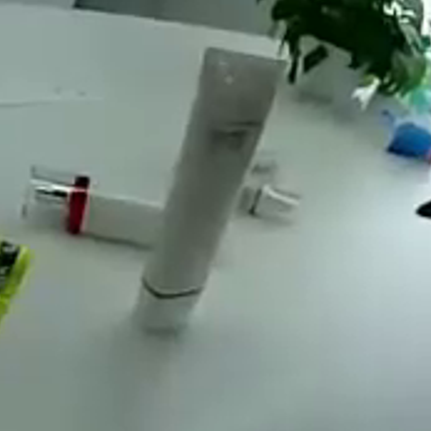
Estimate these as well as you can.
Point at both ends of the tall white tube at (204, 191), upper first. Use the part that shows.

(252, 51) and (153, 331)

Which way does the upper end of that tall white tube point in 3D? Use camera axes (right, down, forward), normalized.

(0.32, -0.85, -0.42)

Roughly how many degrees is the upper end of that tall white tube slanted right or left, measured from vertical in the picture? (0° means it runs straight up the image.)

Right by 20°

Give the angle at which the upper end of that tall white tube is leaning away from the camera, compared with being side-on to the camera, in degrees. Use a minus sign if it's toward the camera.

-25

